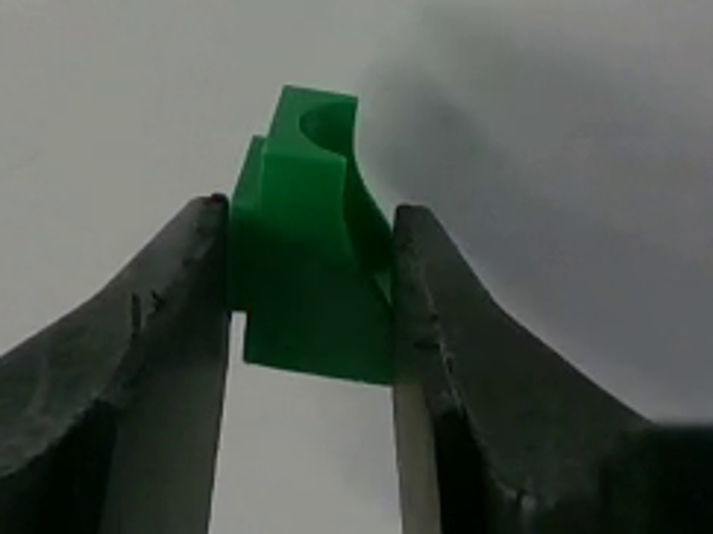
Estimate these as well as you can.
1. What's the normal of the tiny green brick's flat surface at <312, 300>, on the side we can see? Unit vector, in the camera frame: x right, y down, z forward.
x=-0.13, y=0.62, z=-0.78
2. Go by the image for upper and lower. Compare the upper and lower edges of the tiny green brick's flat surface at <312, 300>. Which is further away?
Lower.
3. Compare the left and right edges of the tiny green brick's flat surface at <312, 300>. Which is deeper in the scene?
Left.
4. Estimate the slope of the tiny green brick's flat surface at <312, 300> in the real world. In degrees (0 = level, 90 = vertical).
8 degrees.
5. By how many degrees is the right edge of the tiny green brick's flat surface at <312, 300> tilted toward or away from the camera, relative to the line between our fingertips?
Toward by 7 degrees.
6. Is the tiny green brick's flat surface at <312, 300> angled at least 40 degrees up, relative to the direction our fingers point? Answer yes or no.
No.
